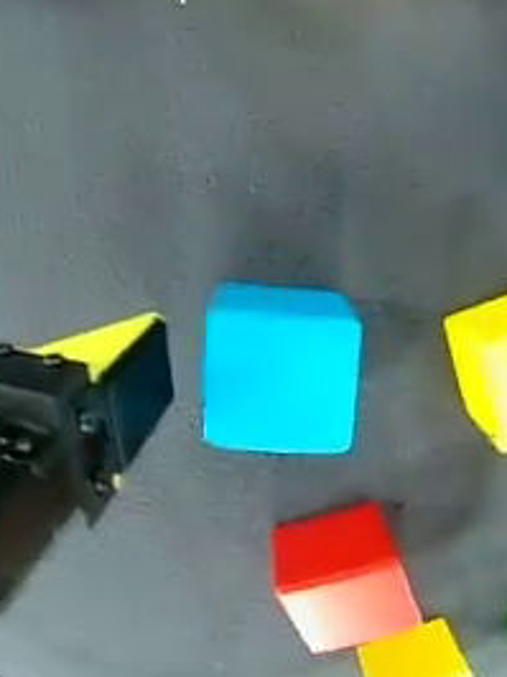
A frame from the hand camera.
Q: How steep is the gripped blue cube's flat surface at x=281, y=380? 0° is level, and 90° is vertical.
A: 1 degree
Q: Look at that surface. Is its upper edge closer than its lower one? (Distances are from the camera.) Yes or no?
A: yes
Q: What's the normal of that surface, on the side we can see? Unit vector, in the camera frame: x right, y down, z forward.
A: [-0.04, 0.26, -0.96]
